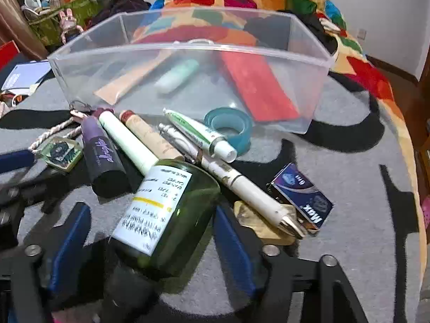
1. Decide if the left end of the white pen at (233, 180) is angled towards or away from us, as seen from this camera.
away from us
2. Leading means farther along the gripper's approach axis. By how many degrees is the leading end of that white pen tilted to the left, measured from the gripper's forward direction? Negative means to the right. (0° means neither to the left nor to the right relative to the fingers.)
29
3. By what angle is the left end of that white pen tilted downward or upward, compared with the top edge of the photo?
upward by 38 deg
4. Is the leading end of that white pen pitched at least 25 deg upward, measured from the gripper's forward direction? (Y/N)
N
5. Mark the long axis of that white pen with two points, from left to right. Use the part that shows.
(158, 125) and (303, 238)
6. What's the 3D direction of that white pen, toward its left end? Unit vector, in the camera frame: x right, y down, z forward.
(-0.67, -0.48, 0.57)
